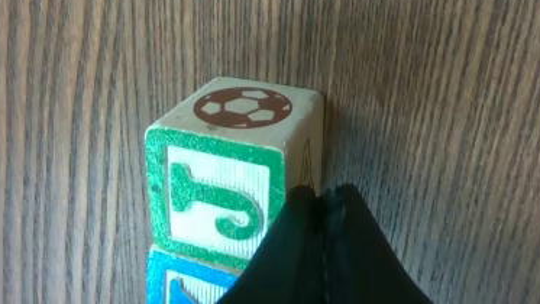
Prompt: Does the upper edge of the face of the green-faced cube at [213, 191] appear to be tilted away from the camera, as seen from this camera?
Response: no

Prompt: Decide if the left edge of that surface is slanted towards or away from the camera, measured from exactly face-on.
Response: away

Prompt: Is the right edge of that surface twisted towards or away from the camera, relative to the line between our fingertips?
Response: towards

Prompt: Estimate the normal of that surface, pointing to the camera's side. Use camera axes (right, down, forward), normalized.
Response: (-0.33, 0.44, -0.83)

